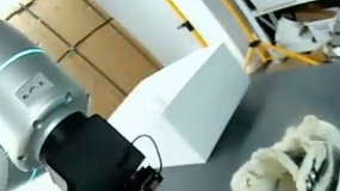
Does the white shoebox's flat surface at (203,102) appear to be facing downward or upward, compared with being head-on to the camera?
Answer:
up
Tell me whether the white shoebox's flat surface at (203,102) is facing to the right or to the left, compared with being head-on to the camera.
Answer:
right
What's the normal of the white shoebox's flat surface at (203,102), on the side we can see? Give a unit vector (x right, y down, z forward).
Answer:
[0.61, -0.25, -0.75]
